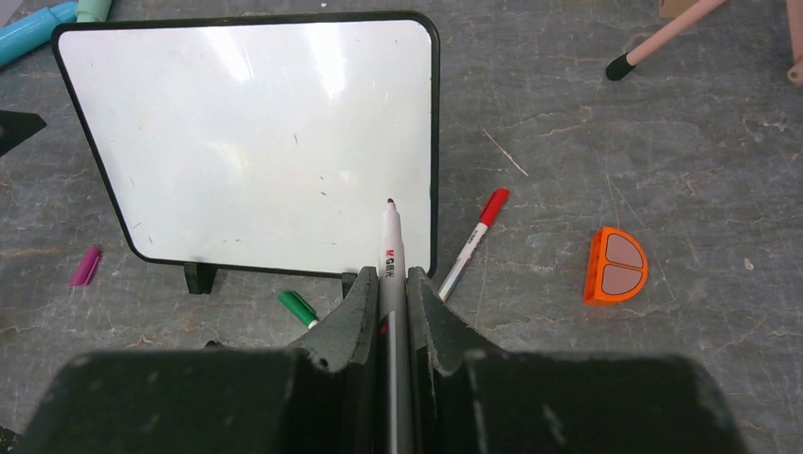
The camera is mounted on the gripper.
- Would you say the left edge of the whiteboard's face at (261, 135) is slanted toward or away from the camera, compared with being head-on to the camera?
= Away
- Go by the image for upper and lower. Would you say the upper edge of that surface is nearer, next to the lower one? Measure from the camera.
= Yes
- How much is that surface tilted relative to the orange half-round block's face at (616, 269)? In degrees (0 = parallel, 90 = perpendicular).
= 48°
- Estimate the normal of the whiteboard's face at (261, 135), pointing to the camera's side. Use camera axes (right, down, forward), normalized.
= [-0.17, 0.46, -0.87]
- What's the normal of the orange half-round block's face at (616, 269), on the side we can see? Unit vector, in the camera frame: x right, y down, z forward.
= [-0.12, -0.34, -0.93]
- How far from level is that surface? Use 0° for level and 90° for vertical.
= 0°
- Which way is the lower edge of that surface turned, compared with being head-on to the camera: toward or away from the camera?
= Toward
